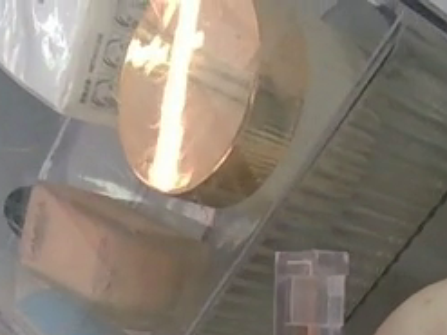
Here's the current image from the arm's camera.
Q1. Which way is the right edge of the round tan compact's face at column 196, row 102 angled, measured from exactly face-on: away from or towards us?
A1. towards

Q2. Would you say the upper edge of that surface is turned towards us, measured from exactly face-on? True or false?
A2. false

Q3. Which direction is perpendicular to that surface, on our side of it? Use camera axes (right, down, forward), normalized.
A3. x=-0.75, y=-0.19, z=-0.63

